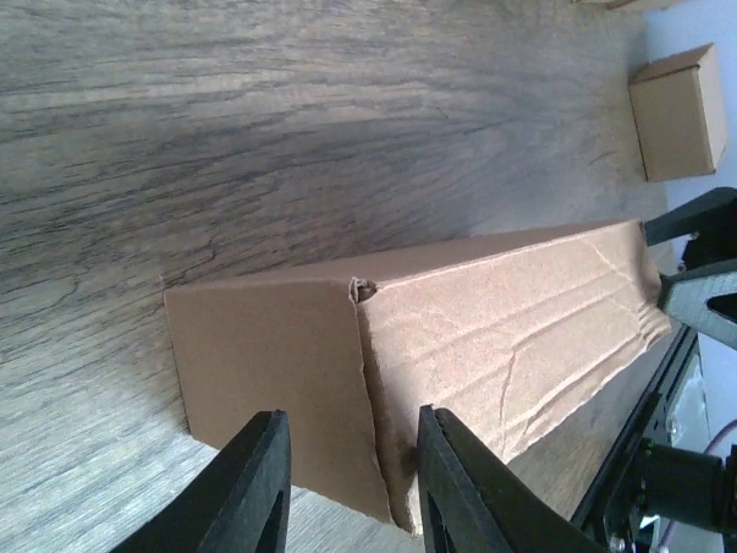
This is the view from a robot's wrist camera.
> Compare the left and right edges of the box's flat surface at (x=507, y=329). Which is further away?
right
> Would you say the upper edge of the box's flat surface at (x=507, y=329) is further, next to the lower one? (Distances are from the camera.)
yes
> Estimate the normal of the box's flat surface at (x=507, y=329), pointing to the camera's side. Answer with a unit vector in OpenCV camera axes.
(0.68, -0.15, -0.72)
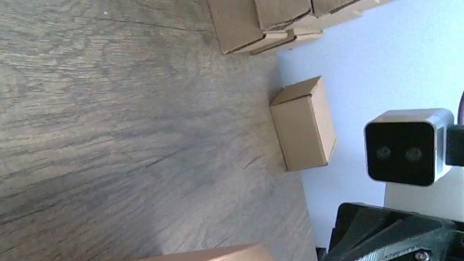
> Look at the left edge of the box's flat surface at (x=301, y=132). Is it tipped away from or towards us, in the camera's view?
away
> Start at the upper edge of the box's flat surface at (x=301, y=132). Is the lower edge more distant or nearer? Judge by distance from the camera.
more distant
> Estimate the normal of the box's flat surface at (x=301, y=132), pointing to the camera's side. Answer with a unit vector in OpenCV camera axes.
(-0.36, 0.34, -0.87)
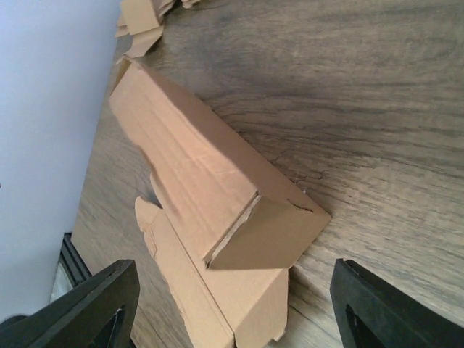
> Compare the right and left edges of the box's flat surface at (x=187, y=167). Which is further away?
left
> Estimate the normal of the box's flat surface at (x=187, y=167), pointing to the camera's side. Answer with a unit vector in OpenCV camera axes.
(-0.63, -0.25, -0.74)
